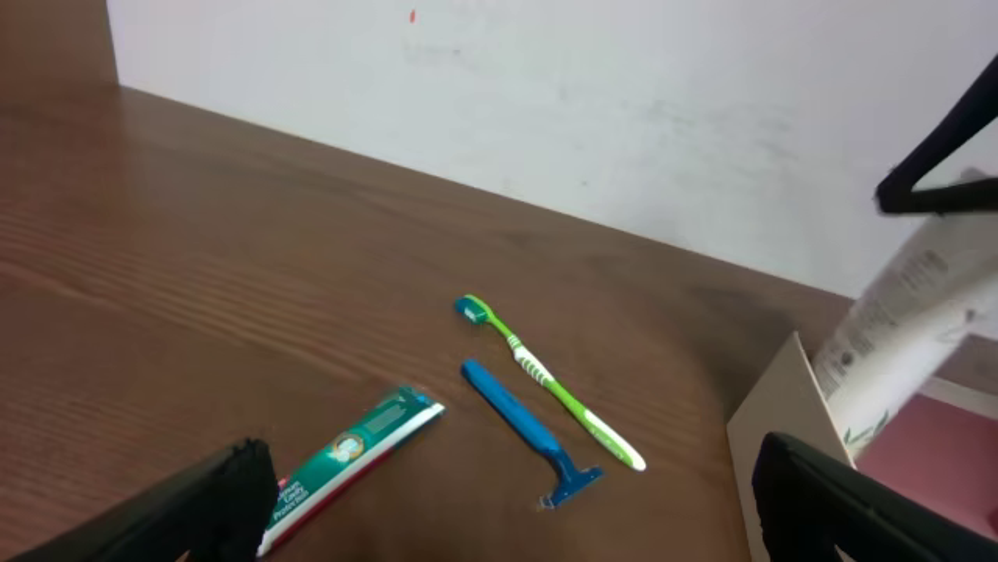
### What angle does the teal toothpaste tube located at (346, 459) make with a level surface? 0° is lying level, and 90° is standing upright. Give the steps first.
Ends: left (247, 541); right (430, 389)
Axis, right to left (right, down, forward): (-0.48, 0.31, -0.82)
Up: (0.23, -0.82, -0.53)
Result: 4°

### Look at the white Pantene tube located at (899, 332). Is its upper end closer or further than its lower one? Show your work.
Ends: upper (985, 212); lower (824, 438)
Axis, lower to upper (right, down, forward): (0.29, -0.88, -0.38)
Result: closer

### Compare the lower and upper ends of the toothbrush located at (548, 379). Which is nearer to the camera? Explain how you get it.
Ends: lower (640, 473); upper (464, 293)
Axis, upper to lower (right, down, forward): (0.59, 0.55, -0.59)
Result: lower

